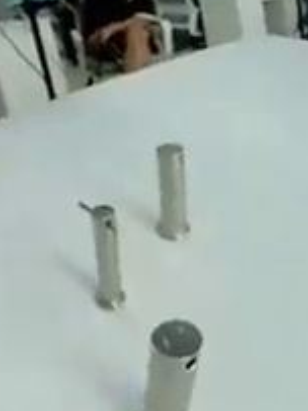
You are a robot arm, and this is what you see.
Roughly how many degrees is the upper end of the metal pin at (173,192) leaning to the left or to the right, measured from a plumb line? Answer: 0°.
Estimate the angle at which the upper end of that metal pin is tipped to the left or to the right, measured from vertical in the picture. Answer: Left by 2°.
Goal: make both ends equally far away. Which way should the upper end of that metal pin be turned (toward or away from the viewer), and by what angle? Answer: Turn it away from the viewer by 28°.
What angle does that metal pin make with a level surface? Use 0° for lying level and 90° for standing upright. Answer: 89°.
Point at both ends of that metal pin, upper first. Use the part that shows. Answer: (170,144) and (173,239)
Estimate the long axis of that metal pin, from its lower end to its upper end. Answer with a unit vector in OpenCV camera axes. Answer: [-0.04, -0.87, -0.49]
